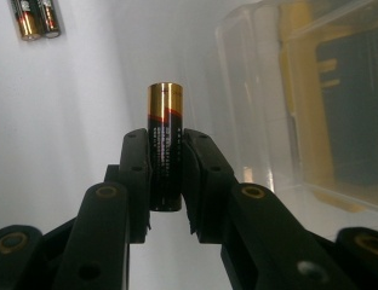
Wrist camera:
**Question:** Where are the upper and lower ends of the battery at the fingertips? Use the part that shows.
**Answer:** <167, 82> and <166, 211>

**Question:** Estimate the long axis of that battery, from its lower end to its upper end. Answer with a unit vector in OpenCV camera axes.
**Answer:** x=0.02, y=-0.98, z=-0.19

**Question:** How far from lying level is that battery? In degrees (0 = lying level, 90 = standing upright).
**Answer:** 5°.

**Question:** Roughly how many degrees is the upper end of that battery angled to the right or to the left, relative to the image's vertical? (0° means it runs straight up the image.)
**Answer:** 0°.

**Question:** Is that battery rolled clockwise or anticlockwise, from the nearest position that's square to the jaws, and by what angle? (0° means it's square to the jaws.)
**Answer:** Anticlockwise by 1°.

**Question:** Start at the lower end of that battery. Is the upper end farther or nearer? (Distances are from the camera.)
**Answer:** Nearer.

